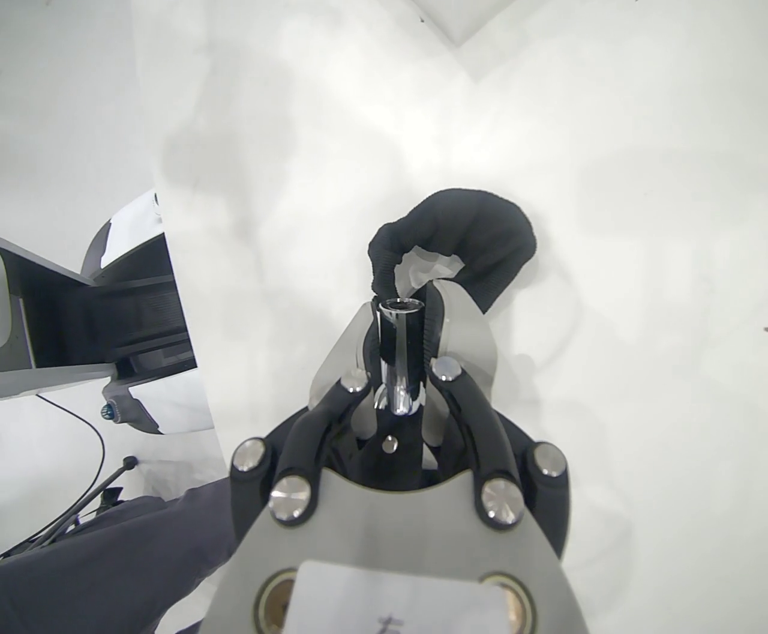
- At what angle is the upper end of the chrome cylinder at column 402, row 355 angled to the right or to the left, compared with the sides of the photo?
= To the left by 3°.
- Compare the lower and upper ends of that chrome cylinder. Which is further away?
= The lower end.
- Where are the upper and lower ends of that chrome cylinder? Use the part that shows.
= column 399, row 298 and column 405, row 415
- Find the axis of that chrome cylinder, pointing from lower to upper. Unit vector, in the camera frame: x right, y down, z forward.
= x=-0.05, y=-0.99, z=-0.09
